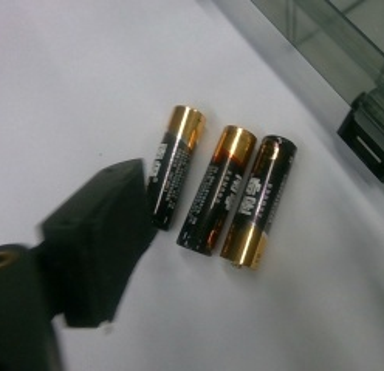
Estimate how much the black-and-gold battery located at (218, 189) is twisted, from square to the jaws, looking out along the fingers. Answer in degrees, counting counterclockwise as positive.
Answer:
-23
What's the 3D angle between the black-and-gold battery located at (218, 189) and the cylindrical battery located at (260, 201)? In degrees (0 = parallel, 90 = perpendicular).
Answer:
2°
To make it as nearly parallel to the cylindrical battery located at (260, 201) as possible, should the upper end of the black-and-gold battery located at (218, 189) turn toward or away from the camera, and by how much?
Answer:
0°
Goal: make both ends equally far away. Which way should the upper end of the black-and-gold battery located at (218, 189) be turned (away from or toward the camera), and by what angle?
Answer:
Turn it toward the camera by 7°
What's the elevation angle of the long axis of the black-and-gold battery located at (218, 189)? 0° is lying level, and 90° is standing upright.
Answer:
2°
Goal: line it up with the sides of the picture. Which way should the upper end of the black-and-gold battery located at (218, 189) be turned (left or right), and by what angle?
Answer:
Turn it left by 22°
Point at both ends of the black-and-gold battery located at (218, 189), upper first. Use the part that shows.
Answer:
(242, 129) and (194, 250)
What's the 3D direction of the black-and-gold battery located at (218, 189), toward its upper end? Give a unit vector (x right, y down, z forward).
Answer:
[0.38, -0.92, 0.10]
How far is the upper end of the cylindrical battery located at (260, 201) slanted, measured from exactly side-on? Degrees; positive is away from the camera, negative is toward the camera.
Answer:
7
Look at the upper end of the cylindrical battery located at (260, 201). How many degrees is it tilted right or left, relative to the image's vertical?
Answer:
Right by 19°
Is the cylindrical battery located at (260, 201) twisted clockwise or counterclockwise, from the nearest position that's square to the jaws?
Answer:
Clockwise
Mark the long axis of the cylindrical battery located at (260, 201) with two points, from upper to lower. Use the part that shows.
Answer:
(282, 137) and (237, 266)
